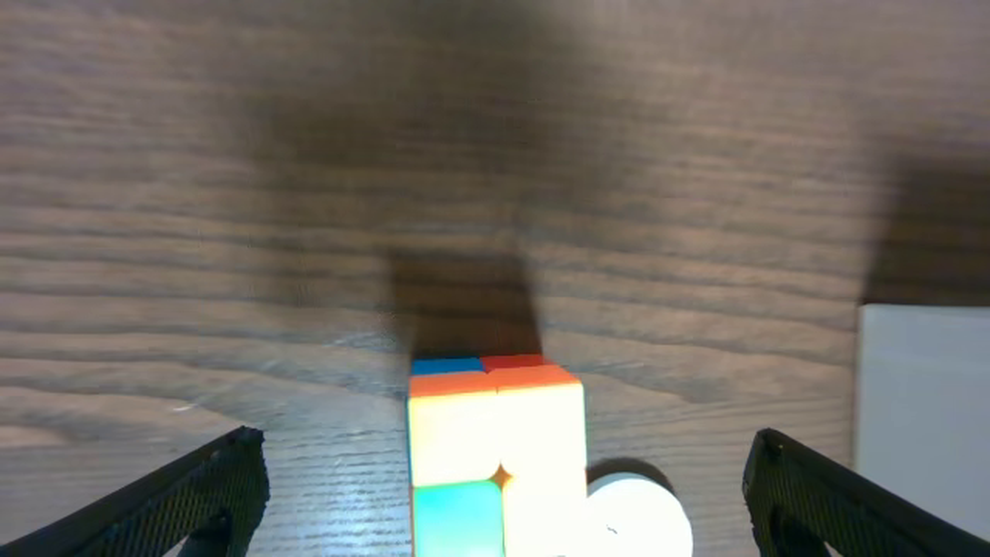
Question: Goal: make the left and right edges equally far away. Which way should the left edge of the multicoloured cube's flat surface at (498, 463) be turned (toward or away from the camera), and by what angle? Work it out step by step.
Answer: Normal (right, down, forward): x=0.13, y=0.01, z=-0.99
Result: turn it away from the camera by 9°

